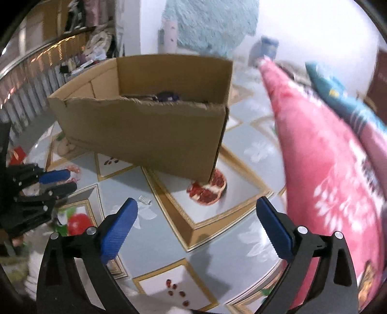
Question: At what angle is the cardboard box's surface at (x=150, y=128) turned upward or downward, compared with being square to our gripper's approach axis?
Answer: downward by 36 degrees

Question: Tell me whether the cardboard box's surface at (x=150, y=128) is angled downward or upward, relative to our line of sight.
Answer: downward

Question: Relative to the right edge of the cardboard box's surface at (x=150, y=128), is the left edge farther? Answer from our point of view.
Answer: yep

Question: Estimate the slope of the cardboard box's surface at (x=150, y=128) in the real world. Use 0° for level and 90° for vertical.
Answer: 90 degrees

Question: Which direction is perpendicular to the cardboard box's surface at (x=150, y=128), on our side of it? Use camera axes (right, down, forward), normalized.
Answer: [-0.25, 0.74, -0.62]

